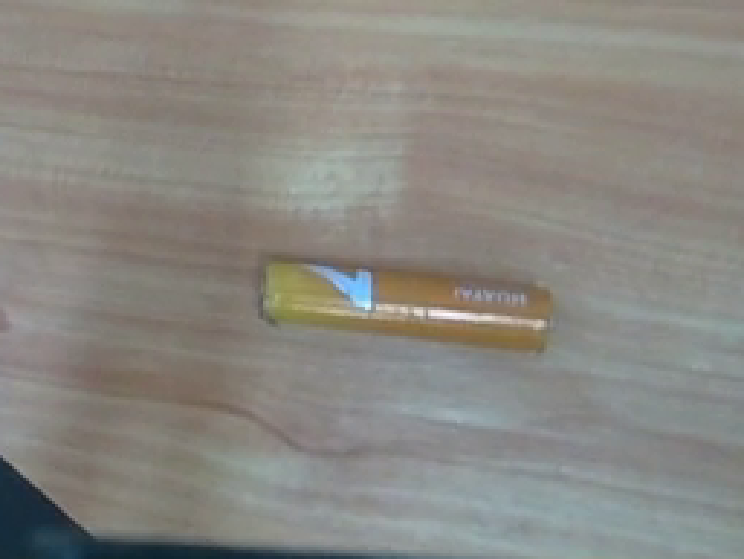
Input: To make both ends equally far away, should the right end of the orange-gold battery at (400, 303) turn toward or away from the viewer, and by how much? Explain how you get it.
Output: Ends: right (550, 321); left (262, 288)
Axis, left to right (right, down, forward): x=0.98, y=0.11, z=0.17
Result: turn it toward the viewer by 11°
